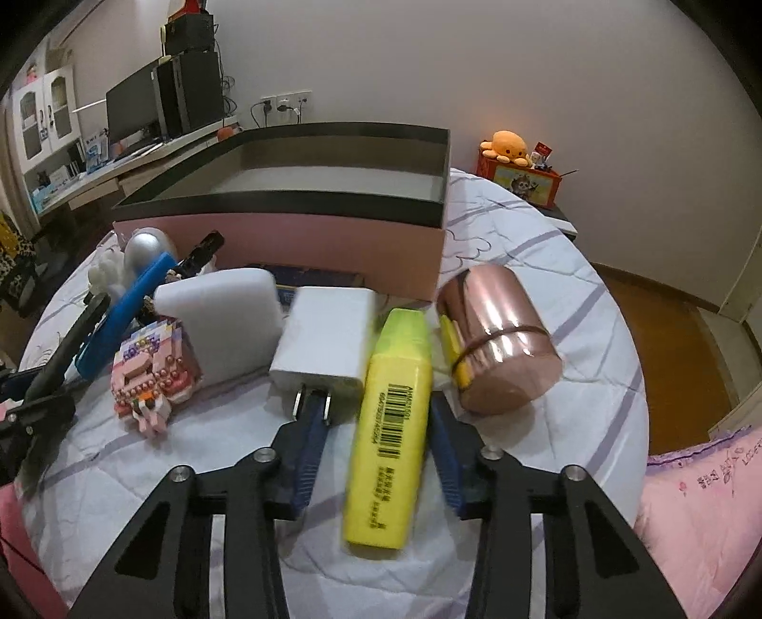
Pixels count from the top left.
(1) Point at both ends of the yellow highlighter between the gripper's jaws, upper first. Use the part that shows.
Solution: (406, 309) and (373, 546)
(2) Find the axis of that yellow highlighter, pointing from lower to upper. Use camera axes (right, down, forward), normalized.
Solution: x=0.14, y=-0.78, z=0.61
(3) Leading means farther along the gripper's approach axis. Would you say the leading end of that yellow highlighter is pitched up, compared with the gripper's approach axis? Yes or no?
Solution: yes
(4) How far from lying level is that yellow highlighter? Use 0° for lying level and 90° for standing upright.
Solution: 8 degrees
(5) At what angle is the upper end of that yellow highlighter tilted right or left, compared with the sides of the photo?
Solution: 8 degrees right
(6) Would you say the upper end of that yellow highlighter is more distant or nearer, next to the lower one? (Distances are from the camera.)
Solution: more distant
